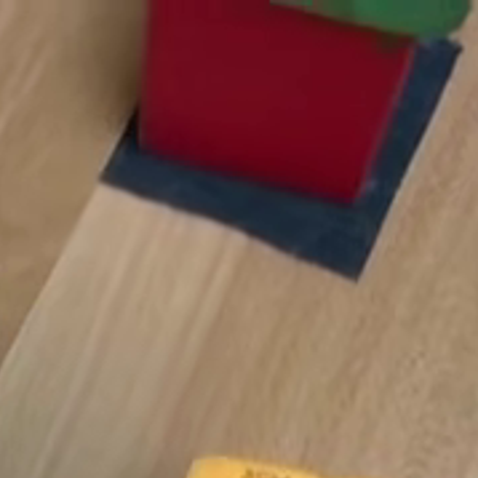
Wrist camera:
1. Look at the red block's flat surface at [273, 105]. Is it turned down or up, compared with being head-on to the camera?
Down
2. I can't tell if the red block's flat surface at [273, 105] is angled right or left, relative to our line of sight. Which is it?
Left
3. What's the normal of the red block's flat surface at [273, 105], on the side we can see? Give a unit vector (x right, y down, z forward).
(-0.25, 0.78, -0.57)
